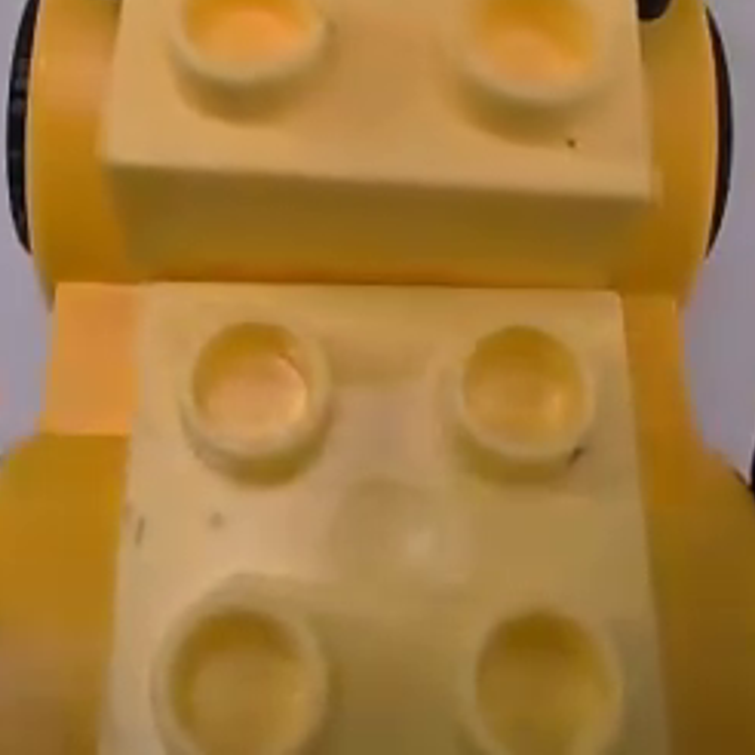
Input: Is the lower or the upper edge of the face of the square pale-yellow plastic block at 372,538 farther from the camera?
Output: upper
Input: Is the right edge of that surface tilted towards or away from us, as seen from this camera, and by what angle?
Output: 3 degrees away
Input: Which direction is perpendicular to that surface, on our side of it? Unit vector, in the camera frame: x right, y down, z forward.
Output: (0.06, -0.27, -0.96)
